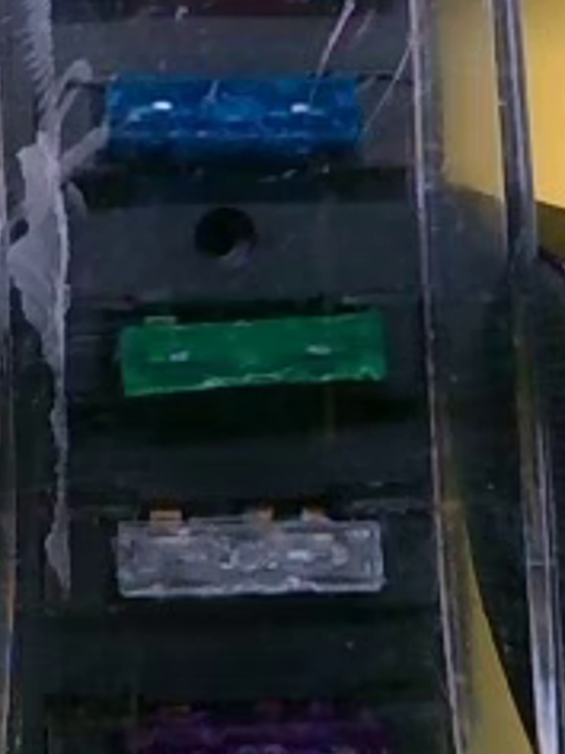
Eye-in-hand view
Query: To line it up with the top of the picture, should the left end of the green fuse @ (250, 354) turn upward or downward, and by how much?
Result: turn it up by 5 deg
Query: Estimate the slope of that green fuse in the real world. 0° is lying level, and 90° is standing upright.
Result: 3 deg
